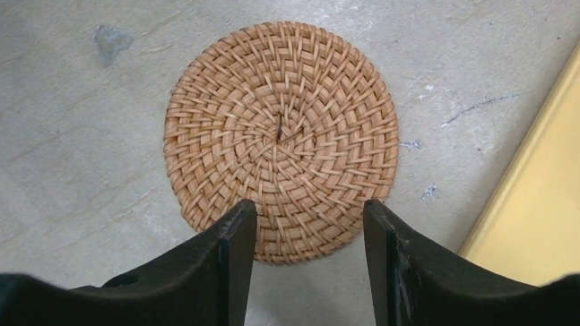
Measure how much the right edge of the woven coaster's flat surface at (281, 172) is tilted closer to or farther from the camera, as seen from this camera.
6 degrees closer to the camera
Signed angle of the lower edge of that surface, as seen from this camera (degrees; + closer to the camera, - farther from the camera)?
1
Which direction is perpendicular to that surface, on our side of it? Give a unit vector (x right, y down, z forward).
(-0.08, -0.03, -1.00)
